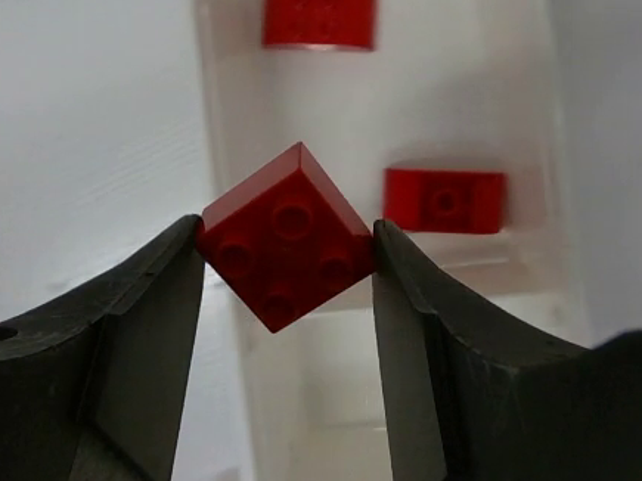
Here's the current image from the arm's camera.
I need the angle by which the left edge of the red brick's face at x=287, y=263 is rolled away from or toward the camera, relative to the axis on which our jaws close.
toward the camera by 1°
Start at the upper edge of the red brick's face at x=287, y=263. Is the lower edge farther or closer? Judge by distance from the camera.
farther
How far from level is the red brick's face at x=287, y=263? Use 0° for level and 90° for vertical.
17°
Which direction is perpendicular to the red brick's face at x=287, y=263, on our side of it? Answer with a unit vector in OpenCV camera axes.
[0.02, 0.40, -0.91]
